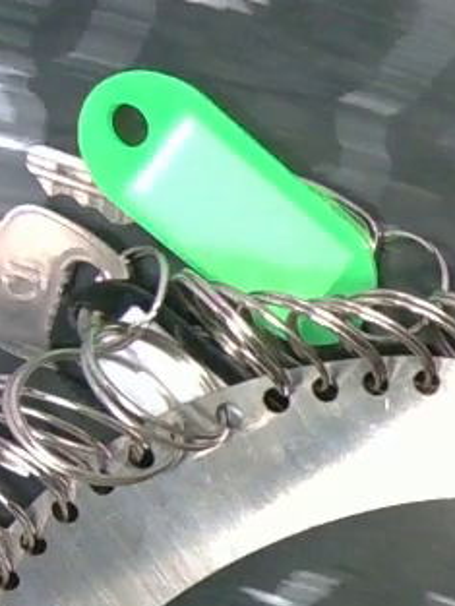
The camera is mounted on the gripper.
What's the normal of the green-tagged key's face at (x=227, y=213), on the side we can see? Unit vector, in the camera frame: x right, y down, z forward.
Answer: x=-0.39, y=0.13, z=-0.91
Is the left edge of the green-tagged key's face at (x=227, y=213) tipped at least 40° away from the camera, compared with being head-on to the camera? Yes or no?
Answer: No.
